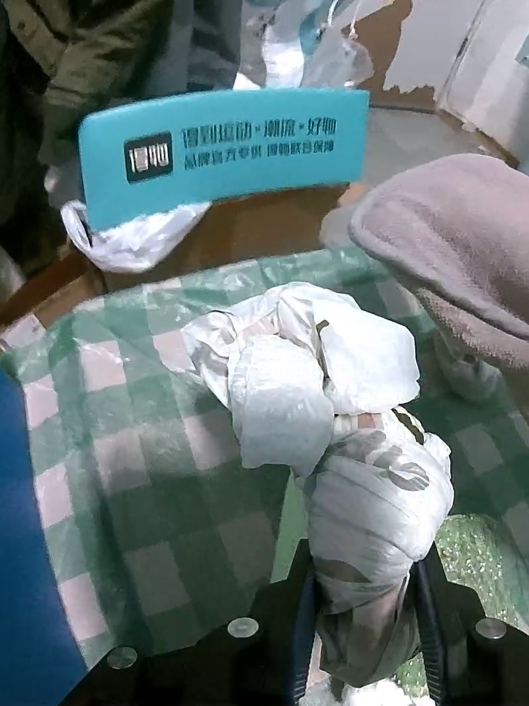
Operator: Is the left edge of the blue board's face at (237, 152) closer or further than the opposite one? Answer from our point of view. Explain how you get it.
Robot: Normal (right, down, forward): [0.39, 0.54, -0.74]
Result: closer
